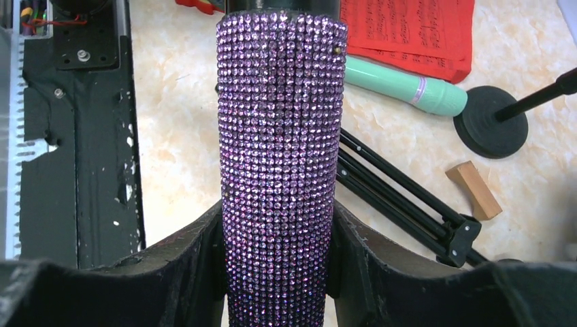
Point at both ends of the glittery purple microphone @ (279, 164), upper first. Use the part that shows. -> (278, 0) and (280, 326)
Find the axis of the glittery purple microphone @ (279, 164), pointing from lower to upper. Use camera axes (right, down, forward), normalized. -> x=0.00, y=-0.97, z=-0.23
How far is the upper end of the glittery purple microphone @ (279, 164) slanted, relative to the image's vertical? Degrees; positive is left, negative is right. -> 0
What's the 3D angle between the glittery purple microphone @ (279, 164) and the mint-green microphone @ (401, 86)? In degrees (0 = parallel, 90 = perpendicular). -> 72 degrees.
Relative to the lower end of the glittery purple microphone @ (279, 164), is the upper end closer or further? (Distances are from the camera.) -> Closer.
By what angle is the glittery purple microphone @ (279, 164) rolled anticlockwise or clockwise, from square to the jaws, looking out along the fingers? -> 0 degrees.
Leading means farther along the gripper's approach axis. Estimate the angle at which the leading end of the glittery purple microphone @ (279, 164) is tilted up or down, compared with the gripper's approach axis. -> 54 degrees up.
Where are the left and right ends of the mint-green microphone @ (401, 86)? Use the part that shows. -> (343, 66) and (464, 107)
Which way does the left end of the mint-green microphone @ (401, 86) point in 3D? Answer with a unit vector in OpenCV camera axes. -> x=-0.94, y=-0.33, z=0.05
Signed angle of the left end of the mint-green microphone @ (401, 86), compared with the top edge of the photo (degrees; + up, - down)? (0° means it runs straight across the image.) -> 19
